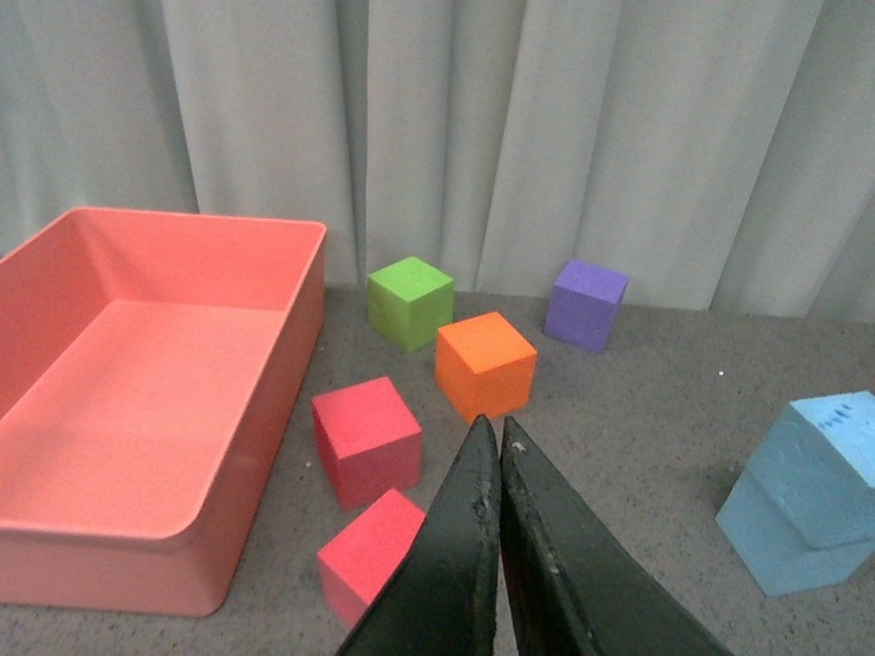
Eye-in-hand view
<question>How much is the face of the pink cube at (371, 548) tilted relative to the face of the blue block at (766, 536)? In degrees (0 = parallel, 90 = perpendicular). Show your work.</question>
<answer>Normal (right, down, forward): (0.04, -0.80, -0.60)
Other normal: (-0.98, 0.06, -0.17)
Result: 89°</answer>
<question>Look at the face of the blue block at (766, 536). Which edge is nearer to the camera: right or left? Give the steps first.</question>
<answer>Normal (right, down, forward): (-0.98, 0.06, -0.17)
Result: the right edge</answer>
